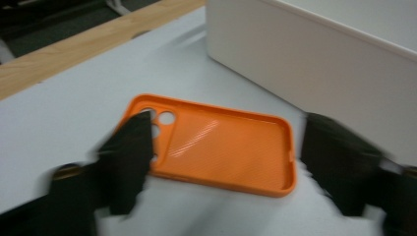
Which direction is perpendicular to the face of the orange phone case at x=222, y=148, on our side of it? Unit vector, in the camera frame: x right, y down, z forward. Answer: [0.04, -0.59, -0.80]
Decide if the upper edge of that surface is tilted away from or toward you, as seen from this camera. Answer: away
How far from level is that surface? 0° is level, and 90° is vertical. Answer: 1°
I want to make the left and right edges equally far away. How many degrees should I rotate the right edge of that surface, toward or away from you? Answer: turn it toward me by 6°
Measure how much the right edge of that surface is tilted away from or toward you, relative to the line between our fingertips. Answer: away by 3°
